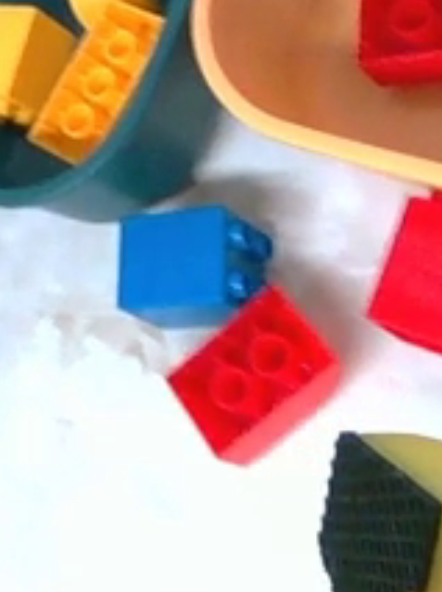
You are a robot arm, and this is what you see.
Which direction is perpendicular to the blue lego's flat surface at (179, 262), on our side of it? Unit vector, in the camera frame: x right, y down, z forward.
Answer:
(-0.44, -0.22, -0.87)
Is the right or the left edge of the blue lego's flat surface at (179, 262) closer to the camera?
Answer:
Right
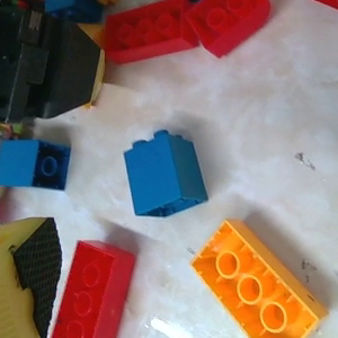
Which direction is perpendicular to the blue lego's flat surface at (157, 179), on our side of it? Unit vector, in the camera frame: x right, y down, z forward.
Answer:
(-0.53, -0.12, -0.84)
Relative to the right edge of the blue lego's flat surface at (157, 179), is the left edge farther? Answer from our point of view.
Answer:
Yes
